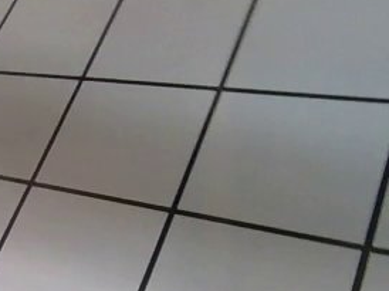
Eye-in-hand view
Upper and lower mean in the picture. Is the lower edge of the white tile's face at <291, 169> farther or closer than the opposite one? Closer
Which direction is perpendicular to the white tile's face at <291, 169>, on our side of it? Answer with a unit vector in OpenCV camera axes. (-0.07, -0.62, -0.79)
